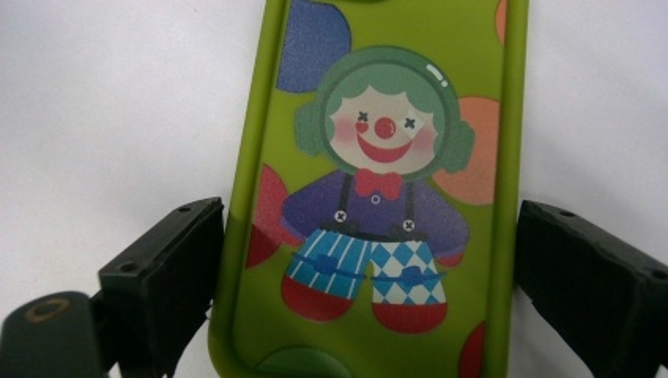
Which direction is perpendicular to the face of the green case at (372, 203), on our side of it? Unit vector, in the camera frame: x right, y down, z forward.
x=-0.02, y=-0.15, z=-0.99

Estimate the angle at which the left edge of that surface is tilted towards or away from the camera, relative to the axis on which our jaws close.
Away by 1 degree

